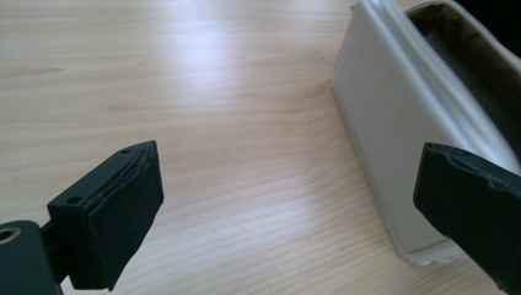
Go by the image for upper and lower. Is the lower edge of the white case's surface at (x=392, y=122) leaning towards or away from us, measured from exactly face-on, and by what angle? 7° away
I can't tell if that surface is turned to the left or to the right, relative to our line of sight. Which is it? left
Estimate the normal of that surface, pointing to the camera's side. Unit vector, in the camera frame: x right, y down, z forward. (-0.98, 0.11, -0.19)
